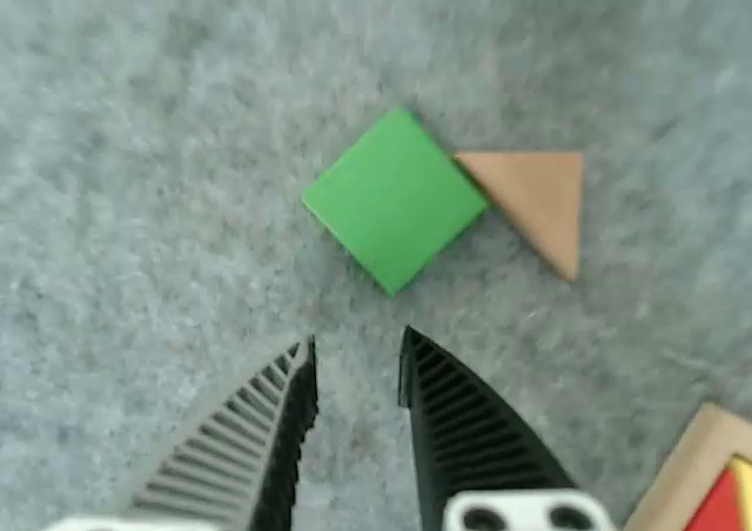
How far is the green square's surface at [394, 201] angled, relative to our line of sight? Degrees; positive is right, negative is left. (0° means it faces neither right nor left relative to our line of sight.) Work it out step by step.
Normal (right, down, forward): (0.10, 0.06, -0.99)
Result: 8
